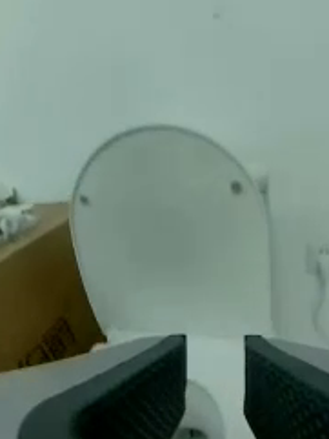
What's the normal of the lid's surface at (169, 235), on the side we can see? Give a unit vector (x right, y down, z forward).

x=-0.39, y=0.27, z=-0.88

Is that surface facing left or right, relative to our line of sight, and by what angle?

left by 23 degrees

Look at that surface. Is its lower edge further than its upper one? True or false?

true

